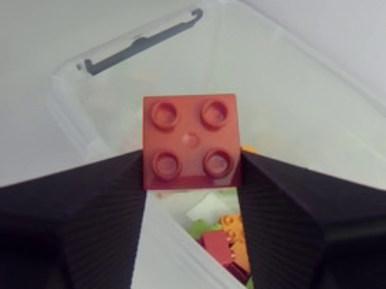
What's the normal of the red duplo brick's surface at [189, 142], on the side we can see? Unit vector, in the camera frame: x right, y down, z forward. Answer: [0.00, -0.16, -0.99]
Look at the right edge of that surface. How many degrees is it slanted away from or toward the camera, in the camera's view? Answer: Toward by 1 degree.
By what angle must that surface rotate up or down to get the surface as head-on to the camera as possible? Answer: Turn it down by 10 degrees.
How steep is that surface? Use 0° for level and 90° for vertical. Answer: 24 degrees.
